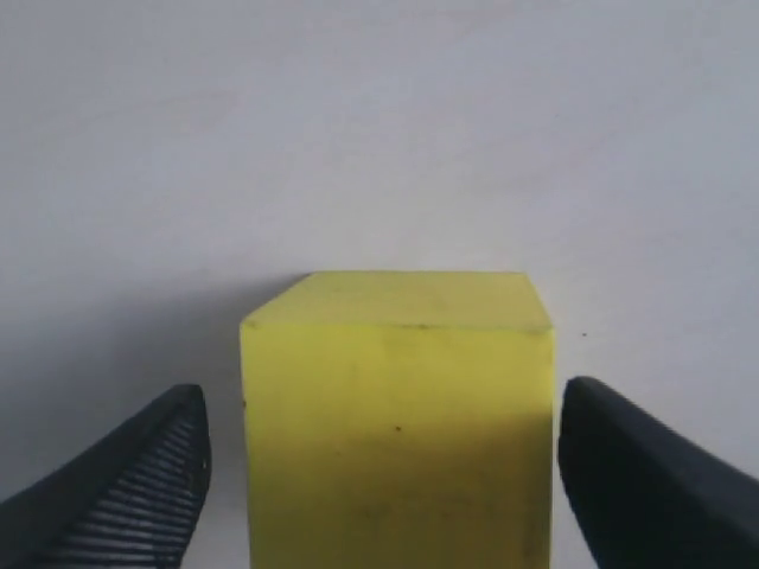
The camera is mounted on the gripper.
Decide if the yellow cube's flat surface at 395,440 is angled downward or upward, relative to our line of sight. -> down
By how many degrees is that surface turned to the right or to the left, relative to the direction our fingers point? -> left by 11°
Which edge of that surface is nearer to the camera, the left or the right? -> right
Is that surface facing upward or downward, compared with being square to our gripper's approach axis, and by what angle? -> up by 13°
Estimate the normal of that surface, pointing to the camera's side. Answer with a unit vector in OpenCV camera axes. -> [-0.16, 0.16, -0.97]
